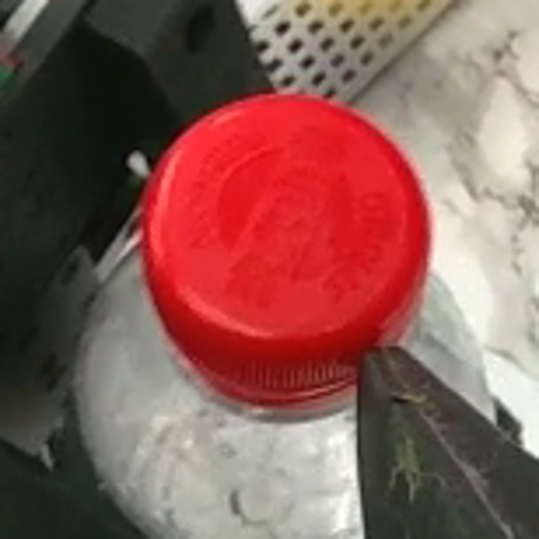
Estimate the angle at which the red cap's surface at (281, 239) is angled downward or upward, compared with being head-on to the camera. up by 22 degrees
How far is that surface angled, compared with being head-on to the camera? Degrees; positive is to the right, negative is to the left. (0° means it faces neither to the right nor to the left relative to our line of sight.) -1
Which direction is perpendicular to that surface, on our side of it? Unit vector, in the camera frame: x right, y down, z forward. [-0.03, -0.35, -0.94]
